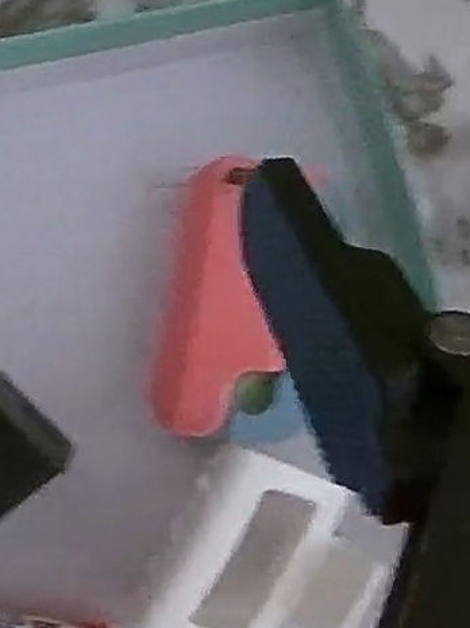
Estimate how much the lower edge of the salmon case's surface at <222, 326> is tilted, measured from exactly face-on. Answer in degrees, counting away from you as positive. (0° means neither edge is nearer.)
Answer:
0
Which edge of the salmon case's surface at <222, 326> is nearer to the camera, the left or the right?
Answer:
The left edge
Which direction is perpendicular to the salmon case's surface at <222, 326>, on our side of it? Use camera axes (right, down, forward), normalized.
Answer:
(0.20, -0.02, -0.98)
